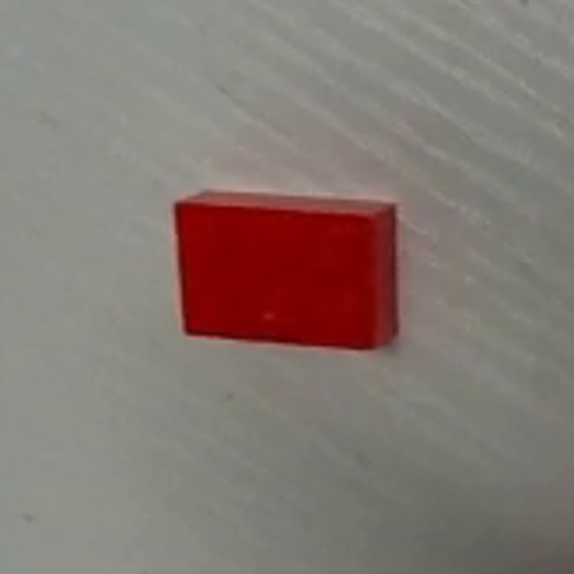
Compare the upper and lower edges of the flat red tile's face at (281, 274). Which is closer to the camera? The upper edge
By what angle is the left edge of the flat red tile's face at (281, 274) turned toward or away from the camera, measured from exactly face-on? 21 degrees away from the camera
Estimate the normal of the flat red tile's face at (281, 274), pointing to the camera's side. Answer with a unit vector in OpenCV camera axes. [-0.35, 0.22, -0.91]
